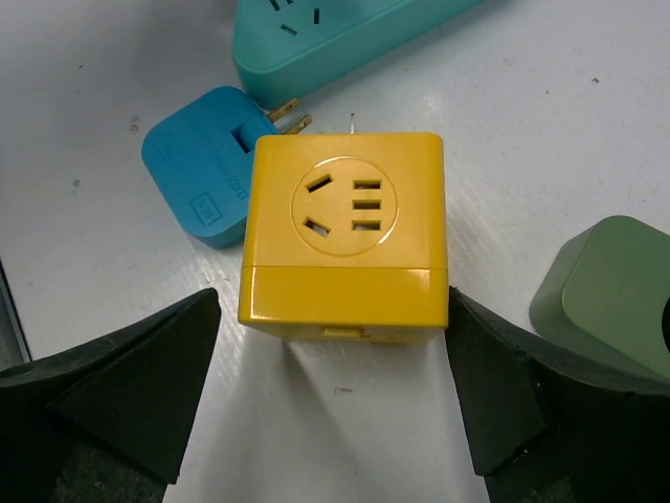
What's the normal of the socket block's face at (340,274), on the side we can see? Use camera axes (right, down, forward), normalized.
(-0.12, -0.26, -0.96)
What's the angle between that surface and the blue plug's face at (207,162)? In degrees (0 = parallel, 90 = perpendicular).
2 degrees
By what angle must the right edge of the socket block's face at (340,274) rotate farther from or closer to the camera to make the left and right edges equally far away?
turn it 6 degrees farther from the camera
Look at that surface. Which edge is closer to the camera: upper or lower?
lower
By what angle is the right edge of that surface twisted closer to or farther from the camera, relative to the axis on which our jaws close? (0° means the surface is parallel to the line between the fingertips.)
5 degrees closer
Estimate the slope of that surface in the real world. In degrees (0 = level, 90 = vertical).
1 degree
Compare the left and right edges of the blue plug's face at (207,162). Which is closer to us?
right
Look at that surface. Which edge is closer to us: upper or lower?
lower
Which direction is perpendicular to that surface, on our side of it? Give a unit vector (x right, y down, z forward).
(-0.10, -0.29, -0.95)
